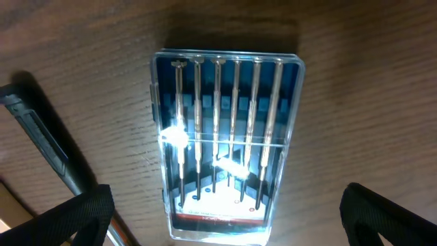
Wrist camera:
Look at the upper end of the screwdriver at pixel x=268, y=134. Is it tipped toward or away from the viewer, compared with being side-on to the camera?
Toward.

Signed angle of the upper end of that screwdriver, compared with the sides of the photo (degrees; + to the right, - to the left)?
9

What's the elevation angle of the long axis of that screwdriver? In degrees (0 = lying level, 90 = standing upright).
1 degree.

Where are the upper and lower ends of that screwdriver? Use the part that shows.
x=280, y=61 and x=256, y=209

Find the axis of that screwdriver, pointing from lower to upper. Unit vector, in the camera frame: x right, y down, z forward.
[0.03, -0.88, -0.48]

